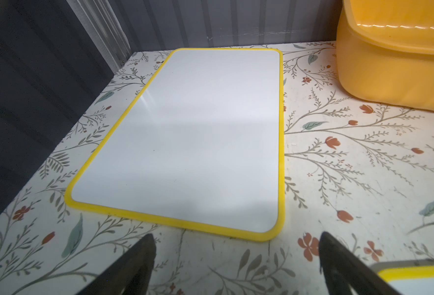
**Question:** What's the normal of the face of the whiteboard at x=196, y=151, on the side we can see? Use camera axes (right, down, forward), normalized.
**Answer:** (-0.17, -0.60, -0.78)

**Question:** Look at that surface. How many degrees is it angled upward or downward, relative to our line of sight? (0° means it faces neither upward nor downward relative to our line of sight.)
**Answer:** upward by 37°

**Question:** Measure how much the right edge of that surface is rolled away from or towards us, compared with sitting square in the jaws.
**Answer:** towards us by 4°

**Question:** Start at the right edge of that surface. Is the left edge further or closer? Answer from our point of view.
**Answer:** further

